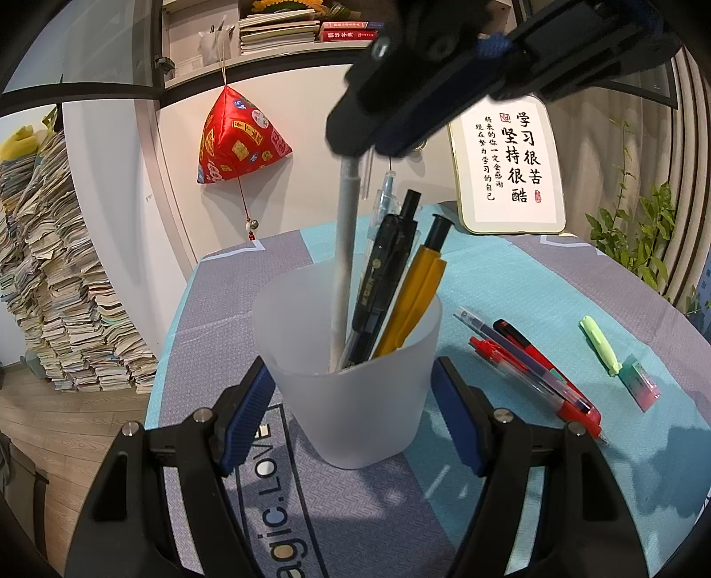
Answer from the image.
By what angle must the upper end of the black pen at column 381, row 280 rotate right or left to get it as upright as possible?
Turn it 21 degrees left.
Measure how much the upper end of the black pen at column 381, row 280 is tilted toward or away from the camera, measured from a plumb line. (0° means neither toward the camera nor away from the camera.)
17 degrees away.
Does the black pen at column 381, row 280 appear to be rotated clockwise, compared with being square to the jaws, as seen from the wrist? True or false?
True.
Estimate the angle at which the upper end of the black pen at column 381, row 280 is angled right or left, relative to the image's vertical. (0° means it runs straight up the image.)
18 degrees right.
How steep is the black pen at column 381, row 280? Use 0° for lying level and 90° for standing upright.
64 degrees.
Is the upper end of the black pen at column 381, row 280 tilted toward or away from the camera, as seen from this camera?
Toward.
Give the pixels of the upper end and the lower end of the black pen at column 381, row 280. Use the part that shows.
column 410, row 189 and column 350, row 372
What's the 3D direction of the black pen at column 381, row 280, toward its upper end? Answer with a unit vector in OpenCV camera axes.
x=0.27, y=-0.91, z=-0.32
